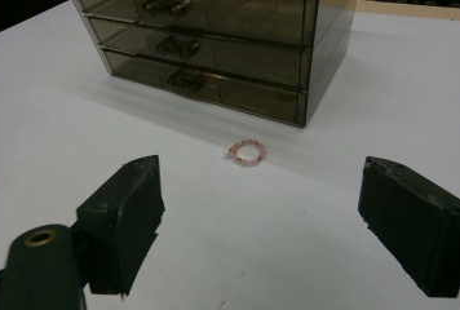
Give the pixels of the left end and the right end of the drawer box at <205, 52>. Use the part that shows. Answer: <89, 30> and <307, 72>
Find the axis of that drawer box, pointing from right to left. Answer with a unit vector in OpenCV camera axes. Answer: [-0.86, -0.30, 0.40]
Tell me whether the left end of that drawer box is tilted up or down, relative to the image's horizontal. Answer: Up.
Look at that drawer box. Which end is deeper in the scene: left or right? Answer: The left end.
